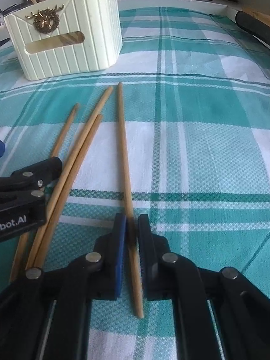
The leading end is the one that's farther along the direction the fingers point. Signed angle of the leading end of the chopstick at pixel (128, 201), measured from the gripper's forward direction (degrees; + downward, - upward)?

-40

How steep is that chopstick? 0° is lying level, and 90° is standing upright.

1°

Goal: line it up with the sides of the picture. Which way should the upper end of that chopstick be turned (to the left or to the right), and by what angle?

turn it 5° to the right

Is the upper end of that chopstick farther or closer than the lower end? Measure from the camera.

farther

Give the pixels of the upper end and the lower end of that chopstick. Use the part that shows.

(118, 82) and (140, 318)

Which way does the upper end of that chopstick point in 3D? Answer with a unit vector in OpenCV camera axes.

[-0.10, -0.84, 0.53]

